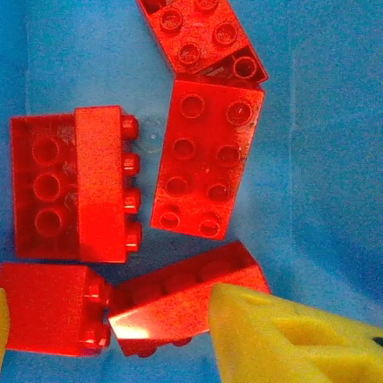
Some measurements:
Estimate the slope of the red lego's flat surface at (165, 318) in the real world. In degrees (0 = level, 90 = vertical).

3°

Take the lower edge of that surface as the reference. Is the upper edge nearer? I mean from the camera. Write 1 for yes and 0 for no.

1

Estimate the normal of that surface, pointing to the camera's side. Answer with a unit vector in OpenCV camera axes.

[0.11, 0.09, -0.99]

